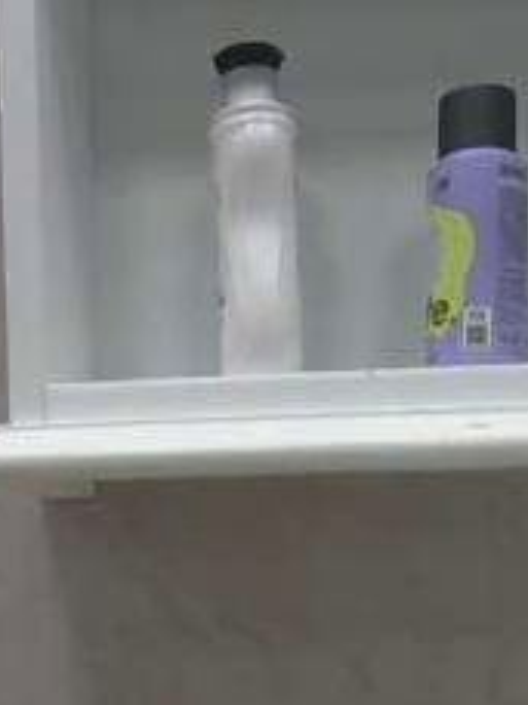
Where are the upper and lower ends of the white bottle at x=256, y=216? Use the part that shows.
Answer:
x=251, y=43 and x=262, y=373
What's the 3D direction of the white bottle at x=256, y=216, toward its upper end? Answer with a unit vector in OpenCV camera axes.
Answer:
[-0.04, -0.97, 0.24]
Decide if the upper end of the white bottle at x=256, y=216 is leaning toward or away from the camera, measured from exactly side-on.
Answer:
Away from the camera
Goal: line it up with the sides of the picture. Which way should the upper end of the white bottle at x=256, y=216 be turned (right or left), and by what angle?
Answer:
Turn it 2° right
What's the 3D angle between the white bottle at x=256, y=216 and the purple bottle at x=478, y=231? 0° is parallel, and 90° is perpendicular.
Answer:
1°
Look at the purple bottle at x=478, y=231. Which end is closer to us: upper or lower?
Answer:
The lower end
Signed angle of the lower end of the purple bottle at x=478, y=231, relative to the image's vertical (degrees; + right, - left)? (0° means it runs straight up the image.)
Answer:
2
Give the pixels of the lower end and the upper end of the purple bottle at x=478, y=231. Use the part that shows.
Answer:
x=482, y=365 and x=474, y=86
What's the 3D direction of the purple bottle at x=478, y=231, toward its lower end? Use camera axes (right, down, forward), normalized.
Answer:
[0.04, 0.97, -0.25]
